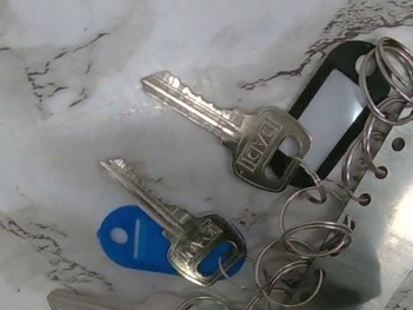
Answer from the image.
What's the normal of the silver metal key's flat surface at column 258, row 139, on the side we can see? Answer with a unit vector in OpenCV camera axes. [-0.14, 0.14, -0.98]
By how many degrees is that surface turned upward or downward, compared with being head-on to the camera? Downward by 6 deg.
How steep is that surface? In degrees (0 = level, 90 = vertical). 3 deg.
